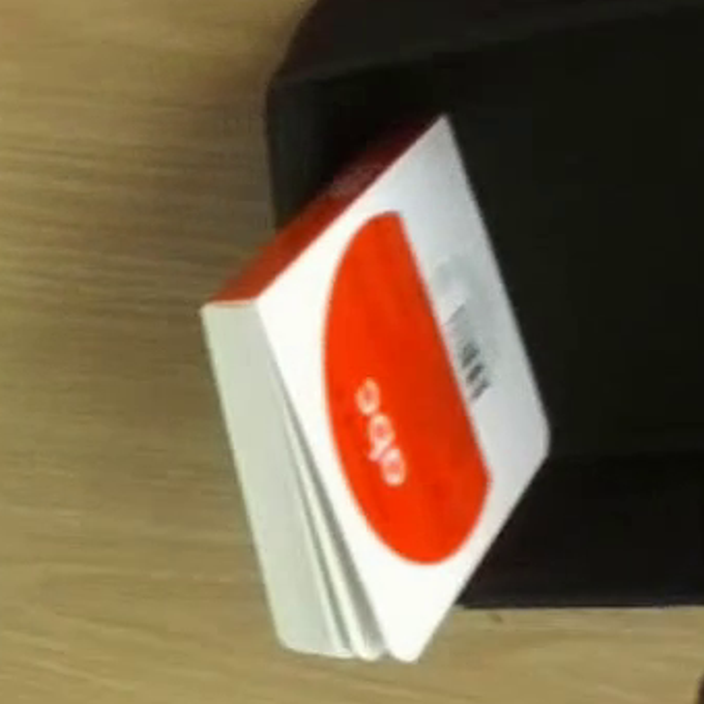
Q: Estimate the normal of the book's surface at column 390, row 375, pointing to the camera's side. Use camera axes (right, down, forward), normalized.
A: [0.86, -0.13, -0.49]
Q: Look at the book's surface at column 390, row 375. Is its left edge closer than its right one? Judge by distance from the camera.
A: Yes.
